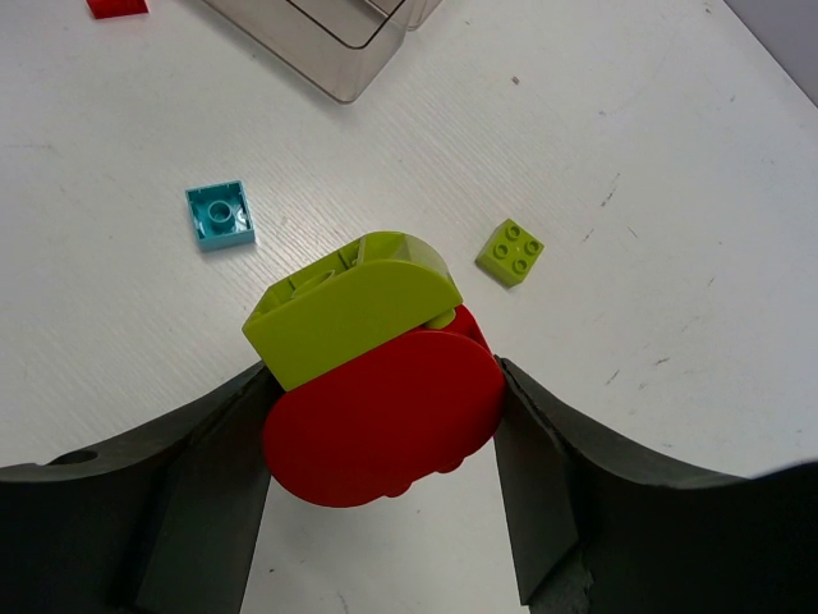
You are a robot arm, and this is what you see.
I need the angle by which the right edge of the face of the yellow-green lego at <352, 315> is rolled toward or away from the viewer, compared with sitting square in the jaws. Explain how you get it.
Normal (right, down, forward): (0.08, 0.34, -0.94)
Line between the fingertips: (1.00, 0.01, 0.00)
Result: away from the viewer by 5 deg

